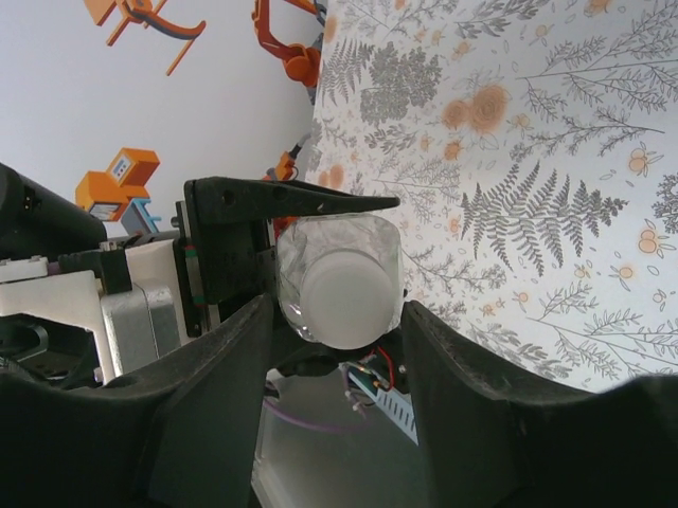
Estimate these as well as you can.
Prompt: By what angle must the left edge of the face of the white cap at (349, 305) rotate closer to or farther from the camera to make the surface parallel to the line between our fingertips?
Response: Turn it closer to the camera by 5 degrees

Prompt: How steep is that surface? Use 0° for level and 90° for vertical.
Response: 53 degrees

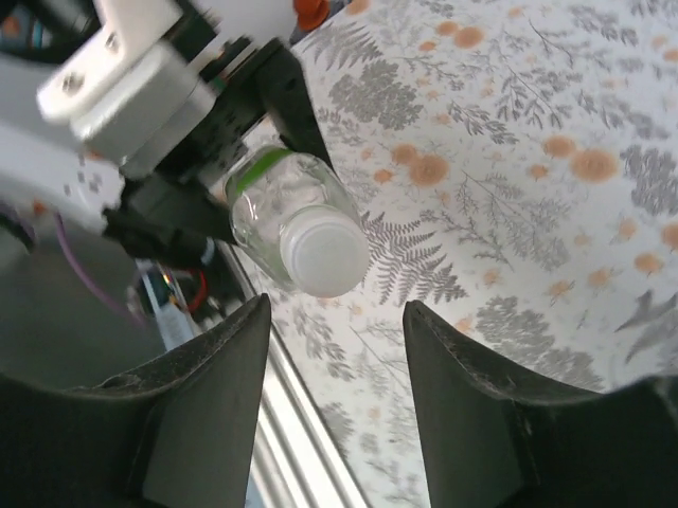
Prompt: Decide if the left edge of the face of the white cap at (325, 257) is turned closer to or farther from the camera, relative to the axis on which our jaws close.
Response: Closer

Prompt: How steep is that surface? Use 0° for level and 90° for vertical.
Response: 48 degrees

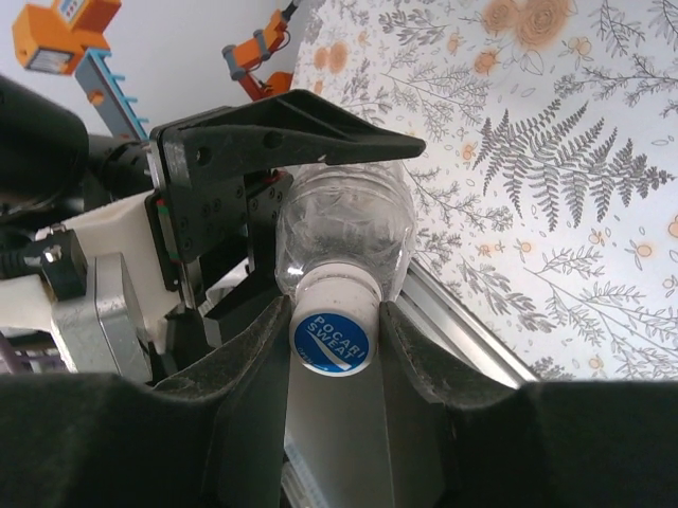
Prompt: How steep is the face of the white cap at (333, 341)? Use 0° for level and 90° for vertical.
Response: 49 degrees

